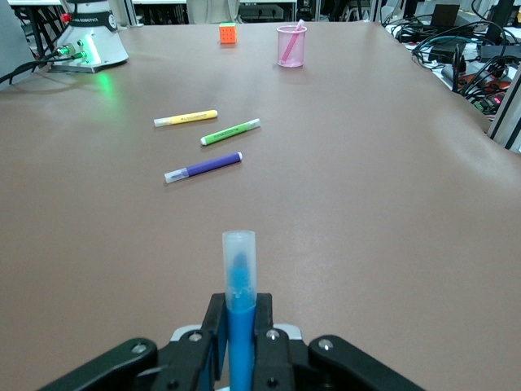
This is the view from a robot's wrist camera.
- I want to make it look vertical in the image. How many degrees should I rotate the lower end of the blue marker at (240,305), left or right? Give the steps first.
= Ends: lower (242,390); upper (239,231)
Result: Turn it 1° left.
